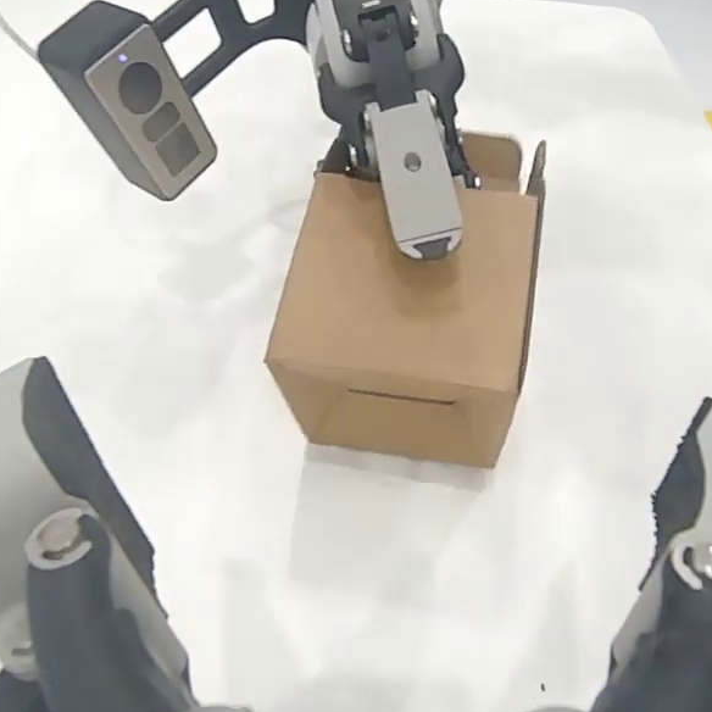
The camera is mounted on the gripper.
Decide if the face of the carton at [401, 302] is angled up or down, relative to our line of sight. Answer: up
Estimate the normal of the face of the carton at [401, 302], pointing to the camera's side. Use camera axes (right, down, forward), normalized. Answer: [-0.10, -0.44, -0.89]
